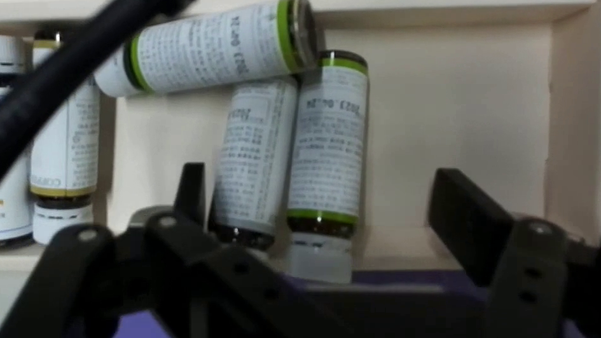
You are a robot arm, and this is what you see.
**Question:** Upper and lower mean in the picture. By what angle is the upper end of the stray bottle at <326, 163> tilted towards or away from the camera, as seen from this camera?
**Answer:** 3° away from the camera

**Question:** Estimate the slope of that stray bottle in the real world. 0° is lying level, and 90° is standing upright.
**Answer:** 12°

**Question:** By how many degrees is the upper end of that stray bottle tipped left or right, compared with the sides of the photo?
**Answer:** 5° right

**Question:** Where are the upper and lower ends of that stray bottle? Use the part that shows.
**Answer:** <337, 50> and <315, 280>

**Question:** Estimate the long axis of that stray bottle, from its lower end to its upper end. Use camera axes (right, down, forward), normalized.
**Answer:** x=0.10, y=-0.99, z=0.03

